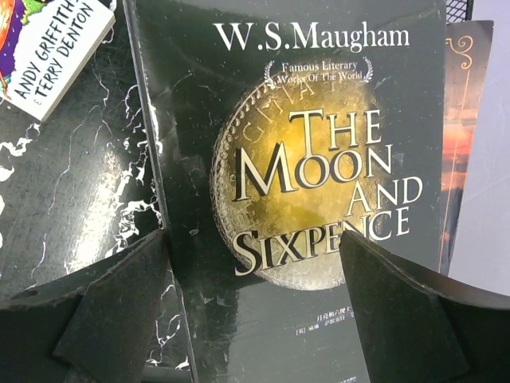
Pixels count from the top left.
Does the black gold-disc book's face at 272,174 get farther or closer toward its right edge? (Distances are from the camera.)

farther

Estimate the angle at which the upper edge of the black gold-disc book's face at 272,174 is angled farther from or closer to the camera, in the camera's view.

7 degrees closer

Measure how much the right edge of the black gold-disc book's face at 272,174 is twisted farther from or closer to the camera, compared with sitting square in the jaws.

18 degrees farther

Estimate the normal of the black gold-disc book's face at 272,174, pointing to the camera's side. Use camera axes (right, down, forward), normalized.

(0.29, 0.17, -0.94)

